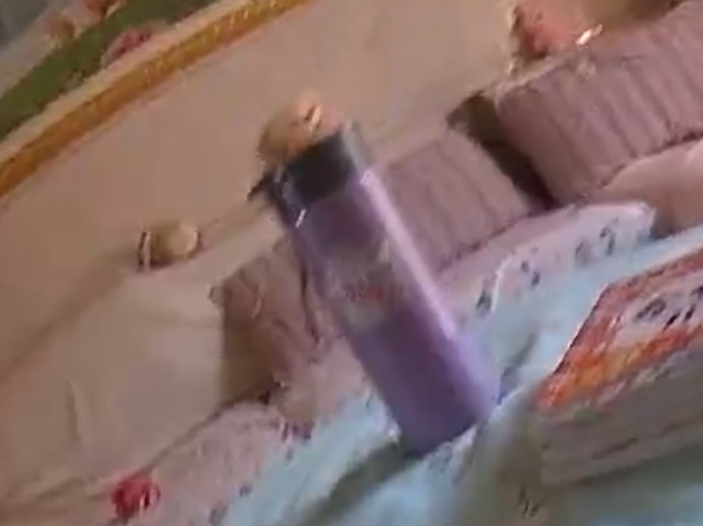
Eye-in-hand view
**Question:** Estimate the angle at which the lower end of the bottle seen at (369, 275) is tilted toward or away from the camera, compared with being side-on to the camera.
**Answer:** 0°

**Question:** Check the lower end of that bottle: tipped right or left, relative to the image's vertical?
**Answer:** right

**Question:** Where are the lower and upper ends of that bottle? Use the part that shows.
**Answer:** (462, 434) and (283, 115)

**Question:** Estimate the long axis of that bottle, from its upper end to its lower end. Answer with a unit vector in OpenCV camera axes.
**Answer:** [0.52, 0.85, -0.02]

